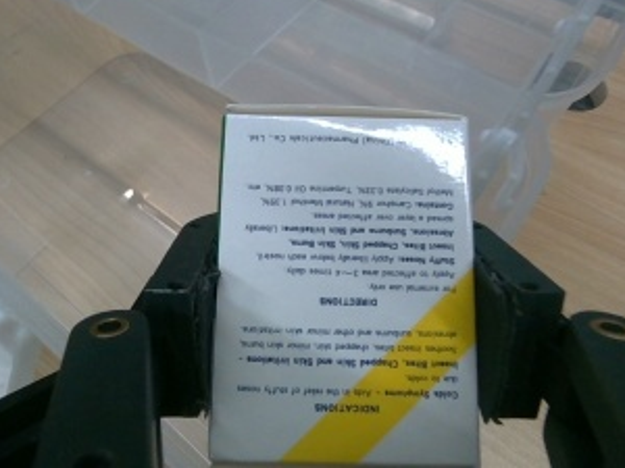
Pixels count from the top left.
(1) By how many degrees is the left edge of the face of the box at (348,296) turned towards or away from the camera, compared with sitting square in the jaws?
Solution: Away by 1°.
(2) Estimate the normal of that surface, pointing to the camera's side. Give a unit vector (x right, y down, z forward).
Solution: x=0.03, y=-0.18, z=-0.98
